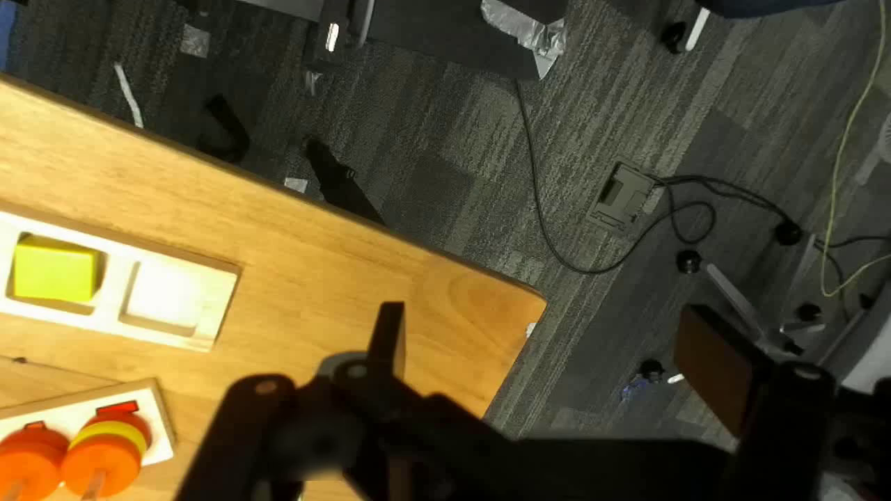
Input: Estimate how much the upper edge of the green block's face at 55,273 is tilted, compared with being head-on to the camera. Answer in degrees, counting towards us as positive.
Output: 22
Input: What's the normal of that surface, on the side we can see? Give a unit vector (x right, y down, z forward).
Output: [0.30, 0.32, -0.90]
